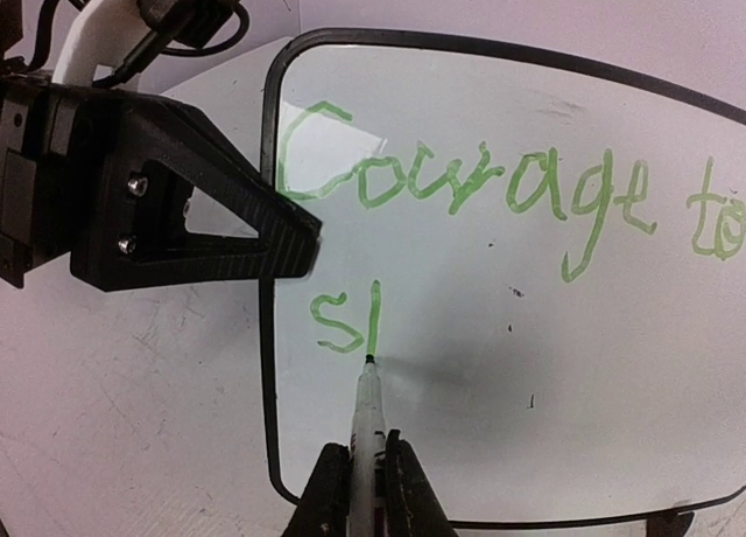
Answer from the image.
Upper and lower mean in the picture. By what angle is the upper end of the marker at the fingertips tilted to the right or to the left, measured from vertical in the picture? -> right by 1 degree
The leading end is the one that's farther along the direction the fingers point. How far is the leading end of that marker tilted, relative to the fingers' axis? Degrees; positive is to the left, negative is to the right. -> -1
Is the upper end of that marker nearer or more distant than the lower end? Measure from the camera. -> more distant
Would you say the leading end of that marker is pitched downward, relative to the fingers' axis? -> yes
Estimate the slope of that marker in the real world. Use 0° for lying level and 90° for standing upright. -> 38 degrees
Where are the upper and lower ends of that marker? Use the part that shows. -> (369,355) and (365,536)
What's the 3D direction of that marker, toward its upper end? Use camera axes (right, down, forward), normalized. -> x=0.00, y=-0.21, z=0.98
